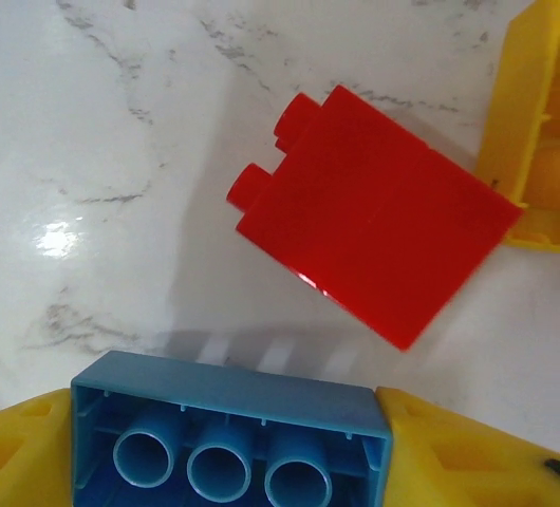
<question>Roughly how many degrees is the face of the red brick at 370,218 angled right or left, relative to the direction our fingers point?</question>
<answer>left by 8°</answer>
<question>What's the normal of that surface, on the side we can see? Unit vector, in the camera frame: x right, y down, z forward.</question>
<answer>x=0.00, y=0.09, z=-1.00</answer>
